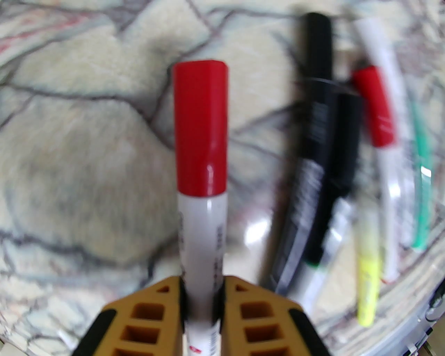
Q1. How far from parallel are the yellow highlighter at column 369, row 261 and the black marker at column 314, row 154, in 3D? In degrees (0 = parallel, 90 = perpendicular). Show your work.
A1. Ends: lower column 363, row 327; upper column 365, row 193
Axis, upper to lower (right, down, forward): [0.39, 0.89, 0.24]
Other ends: upper column 319, row 13; lower column 278, row 294
Other axis, lower to upper: [0.11, -0.96, -0.24]
Result: 29 deg.

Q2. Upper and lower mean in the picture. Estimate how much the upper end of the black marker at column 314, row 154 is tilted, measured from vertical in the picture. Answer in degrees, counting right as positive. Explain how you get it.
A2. Ends: upper column 319, row 13; lower column 278, row 294
Result: 8

